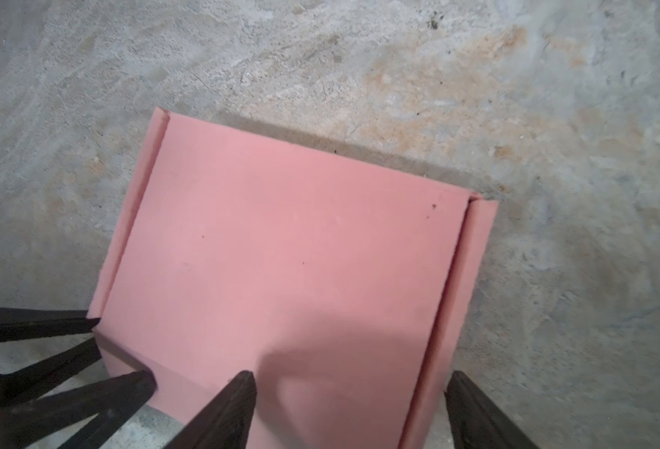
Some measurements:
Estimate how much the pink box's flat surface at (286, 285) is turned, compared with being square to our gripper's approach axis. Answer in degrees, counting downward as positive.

-33

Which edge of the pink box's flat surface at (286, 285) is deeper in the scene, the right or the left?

Left.

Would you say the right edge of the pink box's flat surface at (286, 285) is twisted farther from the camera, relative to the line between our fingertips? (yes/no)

No.

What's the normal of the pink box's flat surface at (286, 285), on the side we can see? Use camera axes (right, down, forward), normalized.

(-0.27, -0.16, -0.95)

